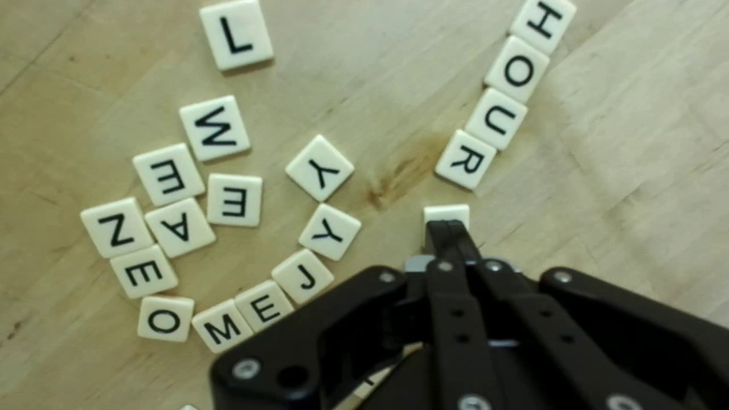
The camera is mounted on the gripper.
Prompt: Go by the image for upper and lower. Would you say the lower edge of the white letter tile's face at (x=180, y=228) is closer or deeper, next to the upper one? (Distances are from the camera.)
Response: Deeper

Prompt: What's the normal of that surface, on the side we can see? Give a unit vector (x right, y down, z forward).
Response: x=0.15, y=0.33, z=-0.93

